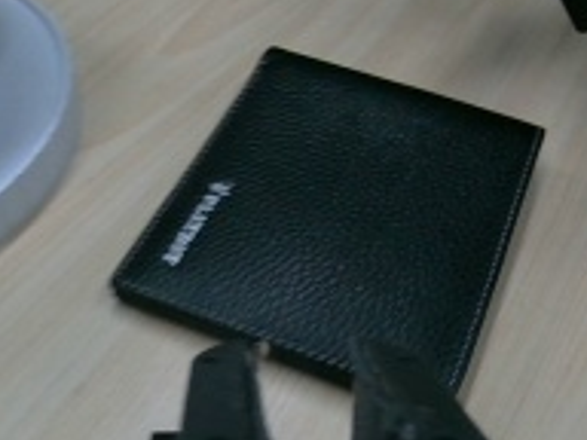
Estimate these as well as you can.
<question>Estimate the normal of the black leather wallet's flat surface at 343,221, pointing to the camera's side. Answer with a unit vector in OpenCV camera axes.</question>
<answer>[0.08, -0.67, -0.73]</answer>
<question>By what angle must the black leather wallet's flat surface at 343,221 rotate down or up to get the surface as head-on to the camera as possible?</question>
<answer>Turn it down by 43°</answer>
